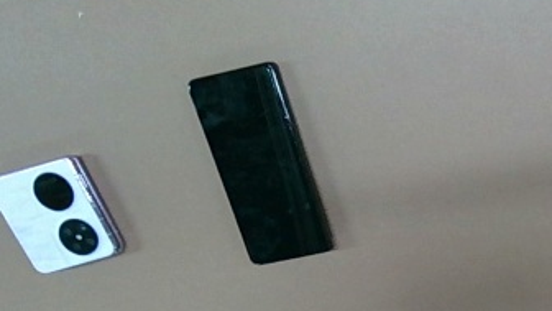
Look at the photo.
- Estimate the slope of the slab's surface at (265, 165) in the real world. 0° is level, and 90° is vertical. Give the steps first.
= Normal (right, down, forward): x=-0.35, y=0.17, z=-0.92
Up: x=-0.34, y=0.18, z=-0.92
Result: 1°.
